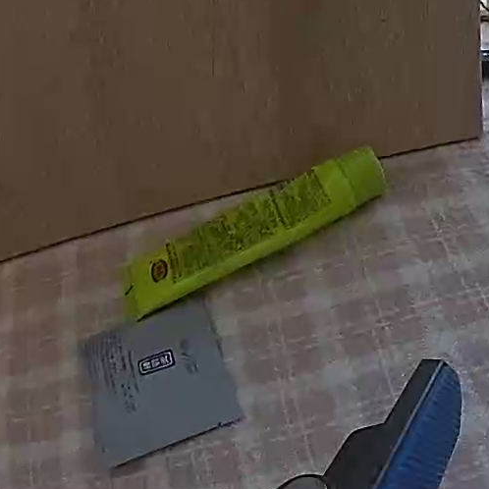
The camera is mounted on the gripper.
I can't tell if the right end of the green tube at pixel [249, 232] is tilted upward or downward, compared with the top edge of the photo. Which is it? Up
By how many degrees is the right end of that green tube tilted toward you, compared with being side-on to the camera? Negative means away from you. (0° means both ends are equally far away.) 4
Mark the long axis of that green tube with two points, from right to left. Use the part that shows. [383, 167] and [120, 302]
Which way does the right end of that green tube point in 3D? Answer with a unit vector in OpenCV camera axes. (0.90, -0.44, -0.09)
